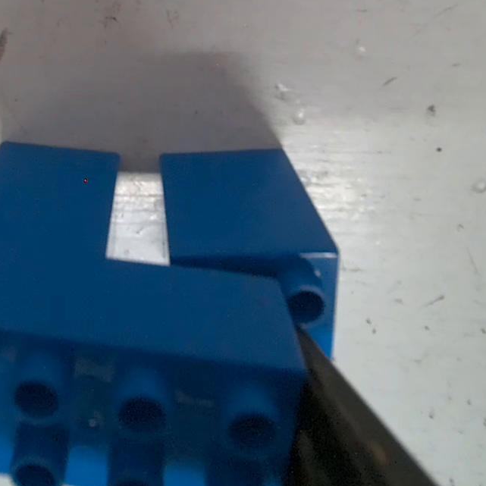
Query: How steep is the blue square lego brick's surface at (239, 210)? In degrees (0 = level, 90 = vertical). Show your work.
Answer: Normal (right, down, forward): [0.06, -0.76, -0.64]
Up: [0.16, 0.61, -0.78]
Result: 87 deg.
